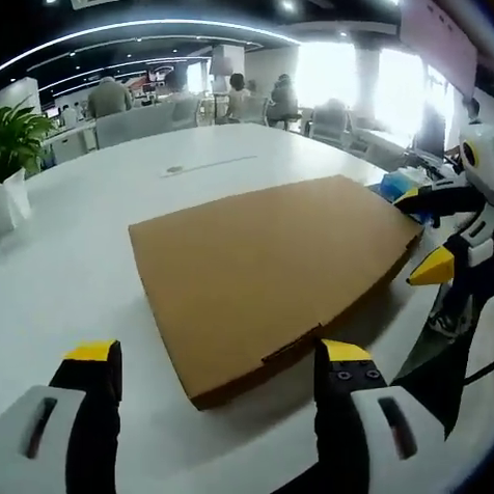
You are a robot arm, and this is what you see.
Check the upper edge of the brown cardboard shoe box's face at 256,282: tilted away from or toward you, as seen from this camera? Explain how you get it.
Normal (right, down, forward): (0.07, -0.73, -0.68)
Result: away
